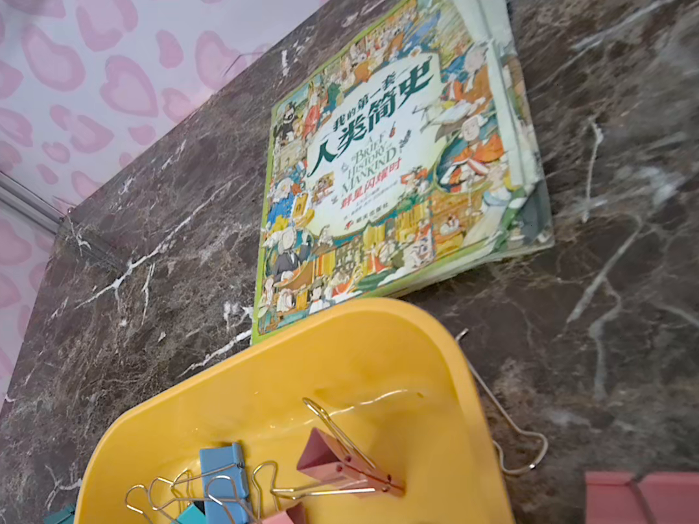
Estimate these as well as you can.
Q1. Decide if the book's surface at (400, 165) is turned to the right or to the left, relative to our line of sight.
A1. left

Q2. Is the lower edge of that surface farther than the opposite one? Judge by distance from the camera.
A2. no

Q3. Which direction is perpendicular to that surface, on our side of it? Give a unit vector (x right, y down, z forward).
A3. [-0.56, -0.50, -0.66]

